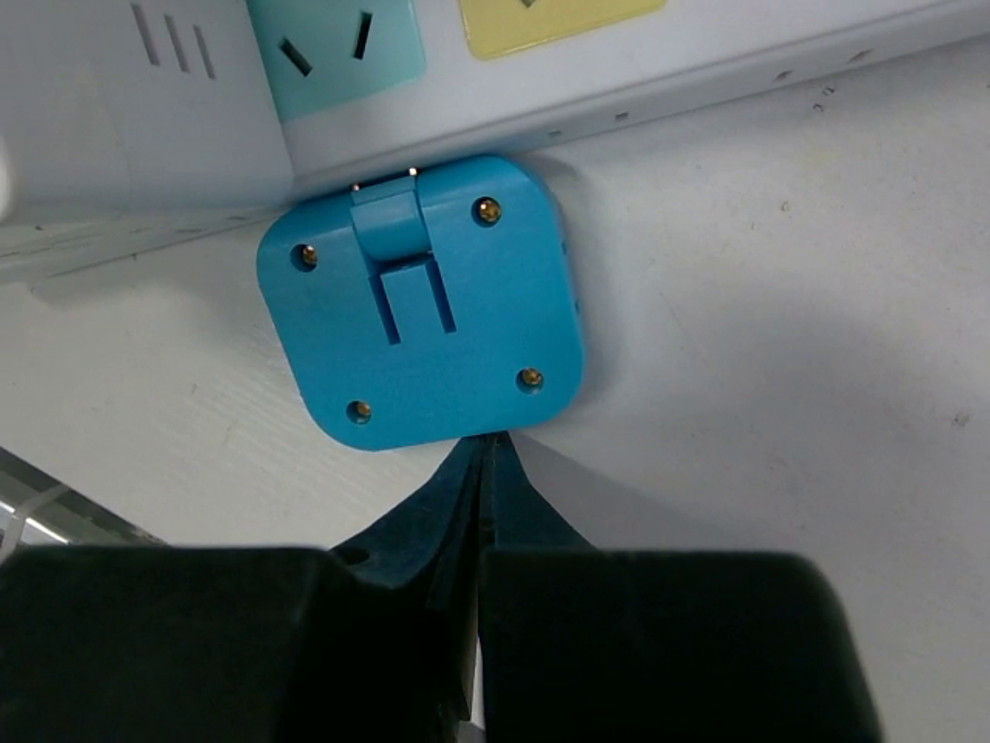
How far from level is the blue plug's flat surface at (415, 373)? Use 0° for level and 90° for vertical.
9°

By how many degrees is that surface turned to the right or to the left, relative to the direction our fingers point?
8° left

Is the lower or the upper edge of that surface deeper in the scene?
Lower

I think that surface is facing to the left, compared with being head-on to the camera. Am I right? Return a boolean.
True

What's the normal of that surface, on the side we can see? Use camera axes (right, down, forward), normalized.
(-0.15, 0.38, -0.91)

